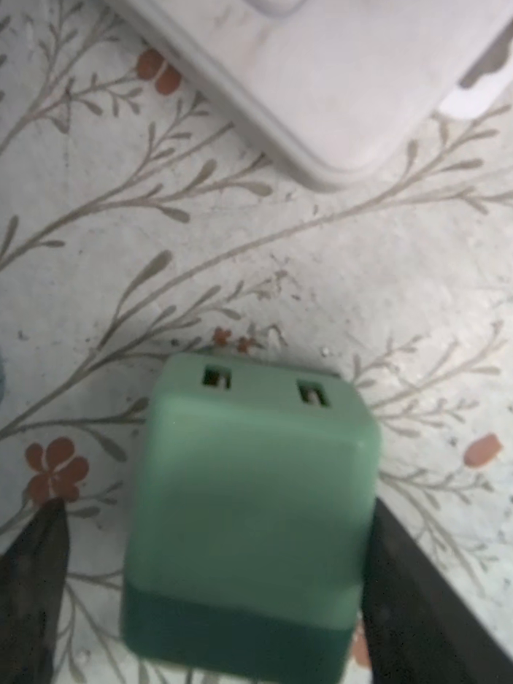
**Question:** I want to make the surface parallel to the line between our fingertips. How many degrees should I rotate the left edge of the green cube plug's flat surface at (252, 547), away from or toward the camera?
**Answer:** turn it 3° toward the camera

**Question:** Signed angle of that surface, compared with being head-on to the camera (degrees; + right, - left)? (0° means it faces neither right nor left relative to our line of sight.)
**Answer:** 2

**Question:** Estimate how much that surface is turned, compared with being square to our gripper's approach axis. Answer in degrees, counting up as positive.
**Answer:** 22

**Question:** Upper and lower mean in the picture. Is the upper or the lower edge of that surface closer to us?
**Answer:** upper

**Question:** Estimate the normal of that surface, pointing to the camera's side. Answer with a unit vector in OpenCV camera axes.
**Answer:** (0.05, 0.26, -0.96)

